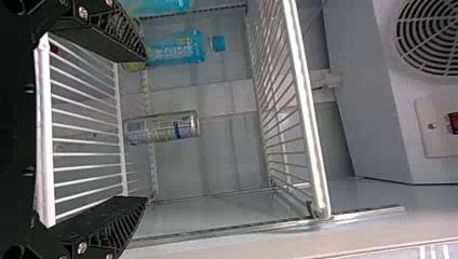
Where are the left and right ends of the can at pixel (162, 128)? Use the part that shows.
(124, 133) and (198, 123)
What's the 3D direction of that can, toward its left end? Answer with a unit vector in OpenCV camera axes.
[-0.99, 0.14, -0.02]
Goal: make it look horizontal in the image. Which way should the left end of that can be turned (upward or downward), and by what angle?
Turn it up by 8°.
